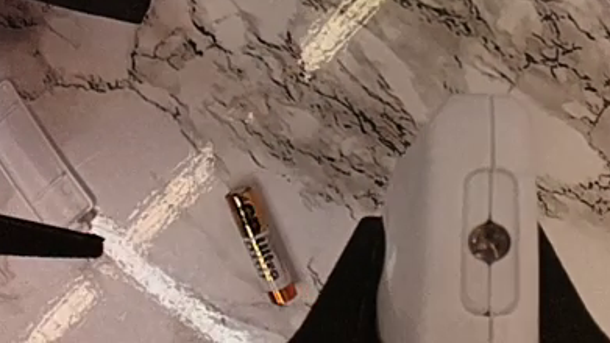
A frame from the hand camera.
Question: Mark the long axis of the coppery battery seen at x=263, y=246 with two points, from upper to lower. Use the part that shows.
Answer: x=239, y=188 and x=289, y=303

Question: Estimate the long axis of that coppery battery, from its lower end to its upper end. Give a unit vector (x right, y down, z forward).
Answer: [-0.33, -0.92, -0.21]

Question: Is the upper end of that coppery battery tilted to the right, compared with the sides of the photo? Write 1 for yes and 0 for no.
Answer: 0

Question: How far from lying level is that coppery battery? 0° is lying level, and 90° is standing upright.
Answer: 1 degree.

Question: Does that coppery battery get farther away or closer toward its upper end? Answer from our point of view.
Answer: Closer.

